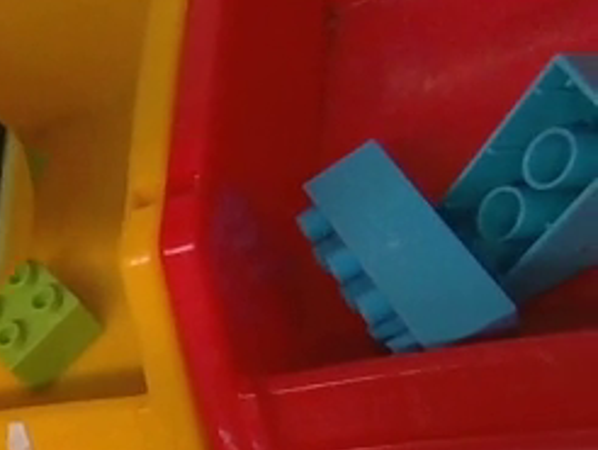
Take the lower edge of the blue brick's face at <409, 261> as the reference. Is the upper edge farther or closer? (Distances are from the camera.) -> farther
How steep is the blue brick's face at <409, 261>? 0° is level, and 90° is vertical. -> 1°
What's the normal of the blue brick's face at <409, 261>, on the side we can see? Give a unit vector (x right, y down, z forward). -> x=-0.29, y=-0.53, z=-0.80
